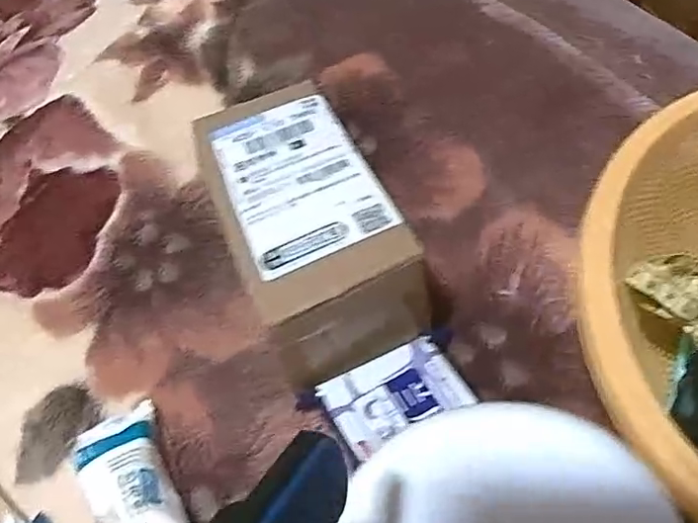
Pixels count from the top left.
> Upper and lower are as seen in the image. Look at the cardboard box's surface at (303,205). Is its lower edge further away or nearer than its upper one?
Nearer.
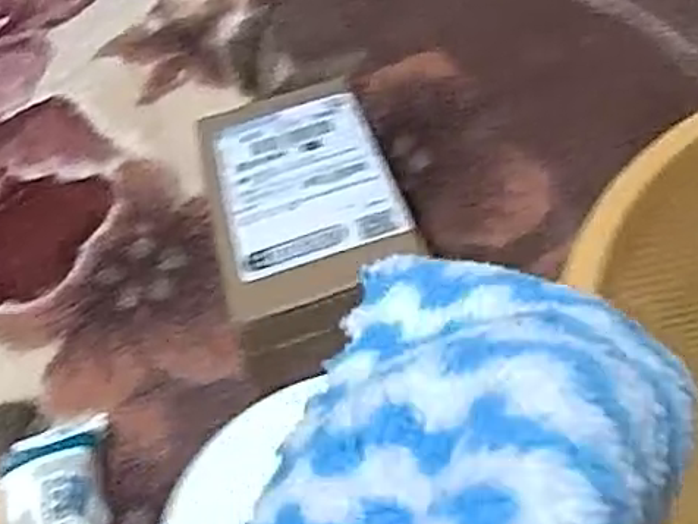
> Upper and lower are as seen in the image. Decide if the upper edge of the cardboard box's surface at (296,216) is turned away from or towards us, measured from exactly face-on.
Away.
